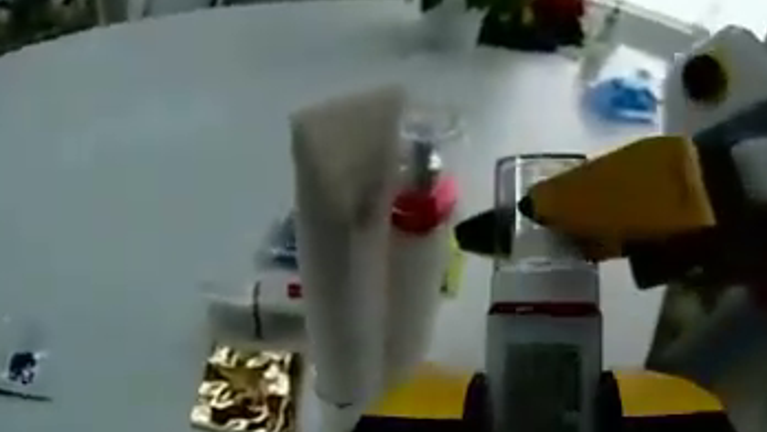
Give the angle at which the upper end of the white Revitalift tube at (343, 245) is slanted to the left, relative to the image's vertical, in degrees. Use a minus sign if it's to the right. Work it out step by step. Ends: upper (350, 84); lower (352, 406)
Result: 0
